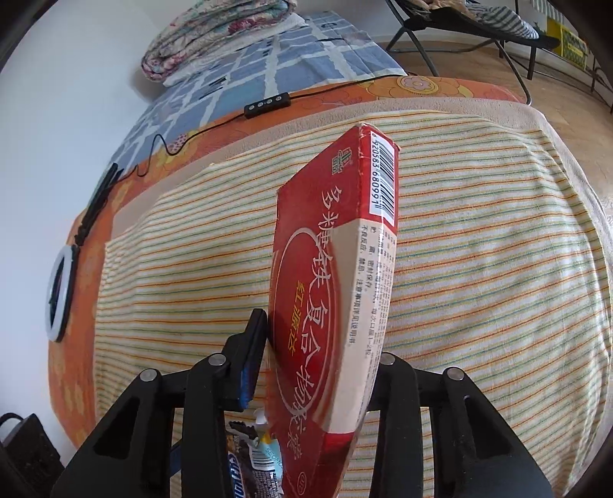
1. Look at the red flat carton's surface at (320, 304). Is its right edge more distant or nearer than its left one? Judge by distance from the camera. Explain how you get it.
Normal (right, down, forward): [-0.89, -0.15, -0.44]
Result: nearer
